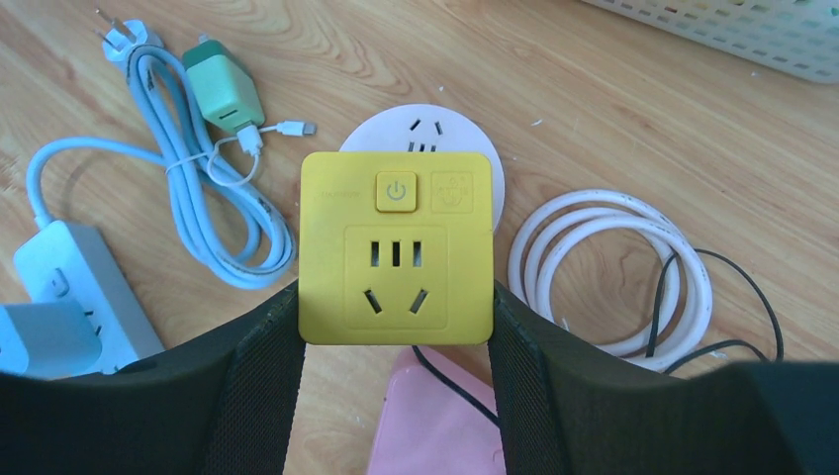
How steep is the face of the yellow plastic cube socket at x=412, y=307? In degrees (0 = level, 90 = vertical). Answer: 10 degrees
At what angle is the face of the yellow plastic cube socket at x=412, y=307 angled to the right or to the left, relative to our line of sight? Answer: 1 degree to the left
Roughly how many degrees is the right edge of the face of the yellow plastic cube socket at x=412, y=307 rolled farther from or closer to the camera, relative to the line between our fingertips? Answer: 0 degrees
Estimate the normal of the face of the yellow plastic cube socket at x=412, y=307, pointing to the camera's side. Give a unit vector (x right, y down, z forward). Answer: (0.01, -0.03, -1.00)
